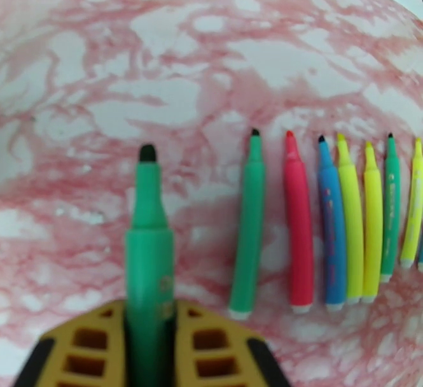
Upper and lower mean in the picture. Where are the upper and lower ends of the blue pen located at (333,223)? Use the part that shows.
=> (320,136) and (334,310)
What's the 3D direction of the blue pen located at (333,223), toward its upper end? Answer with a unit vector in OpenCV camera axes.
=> [-0.07, -0.98, 0.21]
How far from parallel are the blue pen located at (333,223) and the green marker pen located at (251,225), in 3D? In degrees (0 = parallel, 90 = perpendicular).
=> 9 degrees.
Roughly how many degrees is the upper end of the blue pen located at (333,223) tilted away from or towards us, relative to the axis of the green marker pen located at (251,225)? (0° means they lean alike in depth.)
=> Towards us by 5 degrees.
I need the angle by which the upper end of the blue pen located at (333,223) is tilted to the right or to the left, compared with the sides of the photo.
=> To the left by 5 degrees.
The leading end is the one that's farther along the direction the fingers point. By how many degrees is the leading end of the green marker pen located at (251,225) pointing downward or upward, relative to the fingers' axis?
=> Upward by 49 degrees.
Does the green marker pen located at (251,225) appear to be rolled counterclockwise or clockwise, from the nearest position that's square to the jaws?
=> Clockwise.
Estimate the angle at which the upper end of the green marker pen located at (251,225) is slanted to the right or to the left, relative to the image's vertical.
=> To the right by 5 degrees.
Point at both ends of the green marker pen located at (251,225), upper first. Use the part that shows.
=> (254,129) and (238,319)
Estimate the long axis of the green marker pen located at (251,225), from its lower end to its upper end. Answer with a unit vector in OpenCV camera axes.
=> [0.09, -0.97, 0.22]
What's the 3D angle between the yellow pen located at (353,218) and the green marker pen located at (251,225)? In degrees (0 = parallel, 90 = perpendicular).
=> 7 degrees.
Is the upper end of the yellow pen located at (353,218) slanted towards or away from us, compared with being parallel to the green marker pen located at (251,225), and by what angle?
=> Towards us by 4 degrees.
